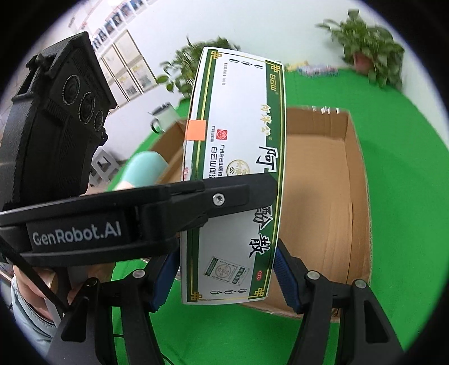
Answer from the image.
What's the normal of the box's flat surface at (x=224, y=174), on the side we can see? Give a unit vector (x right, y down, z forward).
(0.17, 0.01, -0.99)
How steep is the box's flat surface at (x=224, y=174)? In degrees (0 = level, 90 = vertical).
53°
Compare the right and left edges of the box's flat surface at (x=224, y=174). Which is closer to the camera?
left
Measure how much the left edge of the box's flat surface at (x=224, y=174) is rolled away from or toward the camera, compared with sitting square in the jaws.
toward by 10°
